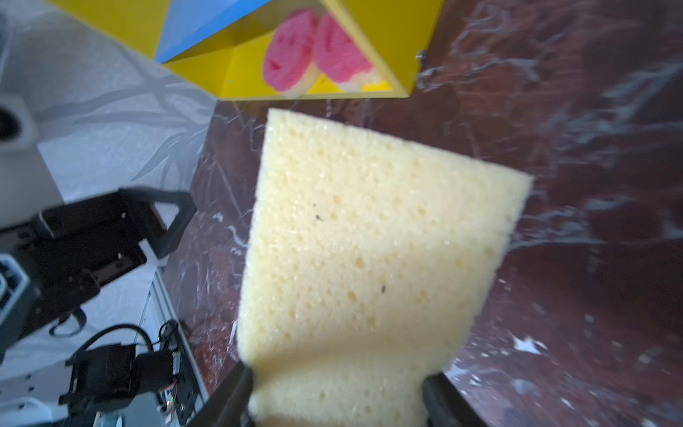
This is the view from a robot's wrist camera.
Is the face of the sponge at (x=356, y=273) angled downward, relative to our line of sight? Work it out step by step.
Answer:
Normal (right, down, forward): [-0.02, 0.18, -0.98]
Result: Yes
